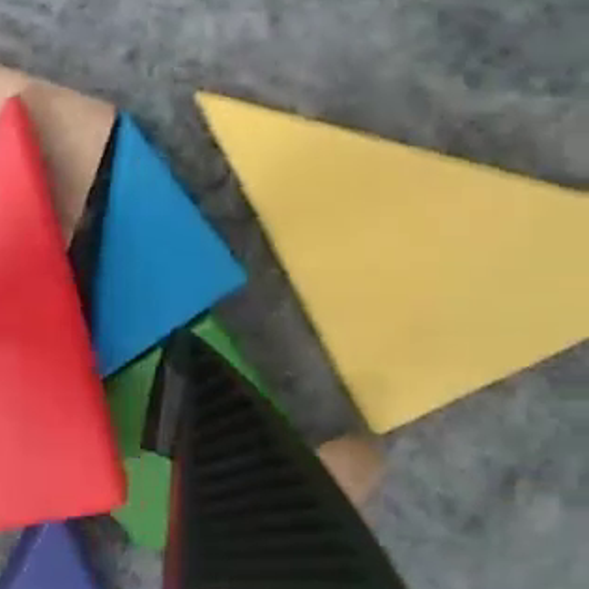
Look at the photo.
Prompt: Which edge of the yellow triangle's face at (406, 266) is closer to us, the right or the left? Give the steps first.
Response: Normal (right, down, forward): [0.30, 0.31, -0.90]
Result: the left edge

